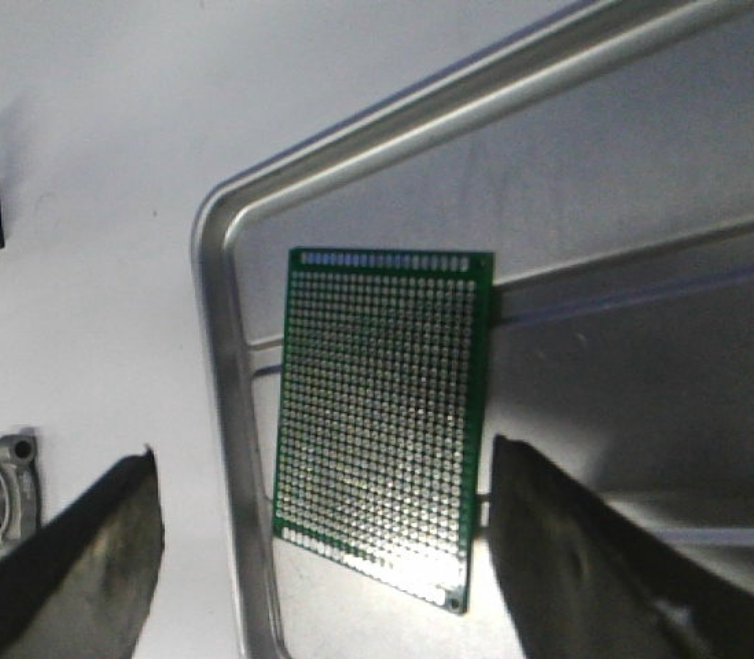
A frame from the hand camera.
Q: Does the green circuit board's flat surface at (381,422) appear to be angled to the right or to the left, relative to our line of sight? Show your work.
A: Normal (right, down, forward): (-0.59, 0.02, -0.81)
Result: To the left
